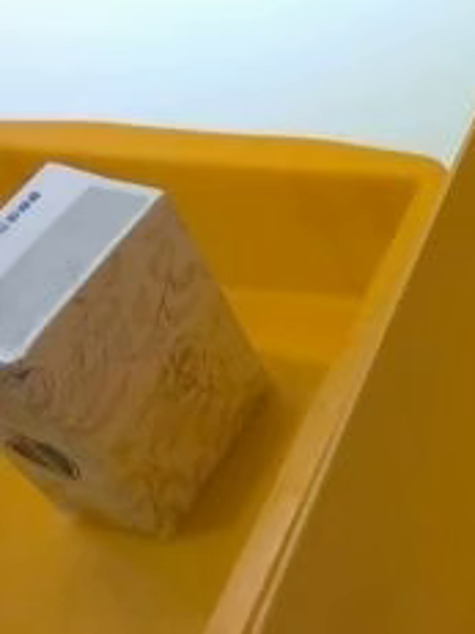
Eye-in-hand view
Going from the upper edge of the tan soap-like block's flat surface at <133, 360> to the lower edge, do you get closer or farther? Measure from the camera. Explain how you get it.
Normal (right, down, forward): (0.81, 0.26, -0.53)
Result: Farther.
